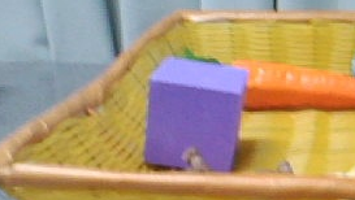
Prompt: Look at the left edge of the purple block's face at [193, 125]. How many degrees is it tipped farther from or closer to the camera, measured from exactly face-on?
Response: farther from the camera by 10°

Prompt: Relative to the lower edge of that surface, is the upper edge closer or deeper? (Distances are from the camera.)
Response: closer

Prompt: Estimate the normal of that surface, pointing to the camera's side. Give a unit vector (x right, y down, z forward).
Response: [-0.19, 0.29, -0.94]

